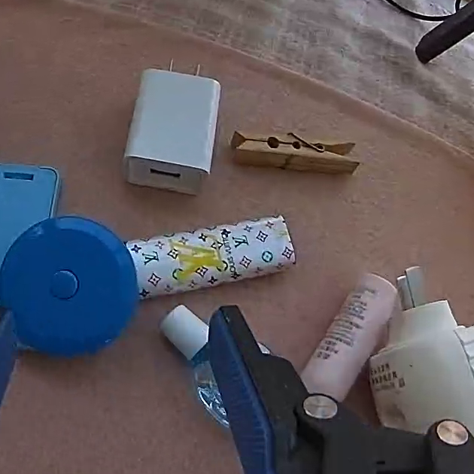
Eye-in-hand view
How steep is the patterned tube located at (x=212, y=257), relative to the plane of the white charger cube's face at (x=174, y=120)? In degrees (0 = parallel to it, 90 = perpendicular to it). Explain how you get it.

Ends: right (x=292, y=239); left (x=131, y=273)
Axis, left to right (right, down, forward): (0.94, -0.19, 0.29)
Other normal: (0.25, -0.33, -0.91)
Result: 2°

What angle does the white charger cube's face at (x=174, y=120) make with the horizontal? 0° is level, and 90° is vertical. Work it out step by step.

Normal (right, down, forward): (0.25, -0.33, -0.91)
Up: (0.23, -0.37, -0.90)
Result: 3°

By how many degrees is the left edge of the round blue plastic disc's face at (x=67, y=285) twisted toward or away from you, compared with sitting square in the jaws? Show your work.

Normal (right, down, forward): (0.18, -0.18, -0.97)
Line between the fingertips: (0.96, -0.01, 0.27)
Result: 5° away

